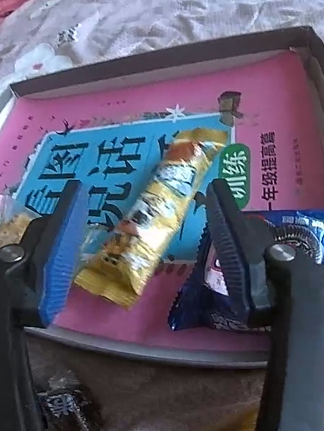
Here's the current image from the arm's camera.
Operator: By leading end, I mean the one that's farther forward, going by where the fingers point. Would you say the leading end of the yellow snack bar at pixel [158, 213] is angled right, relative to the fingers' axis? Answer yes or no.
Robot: Yes
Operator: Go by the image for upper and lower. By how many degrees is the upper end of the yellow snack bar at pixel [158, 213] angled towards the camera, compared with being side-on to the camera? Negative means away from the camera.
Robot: -20
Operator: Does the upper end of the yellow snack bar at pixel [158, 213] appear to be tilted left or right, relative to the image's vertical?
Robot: Right
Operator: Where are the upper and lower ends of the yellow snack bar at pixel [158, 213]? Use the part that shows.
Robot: [208, 120] and [105, 303]
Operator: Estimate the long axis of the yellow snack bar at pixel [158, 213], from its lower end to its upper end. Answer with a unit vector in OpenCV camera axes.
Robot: [0.45, -0.84, 0.32]
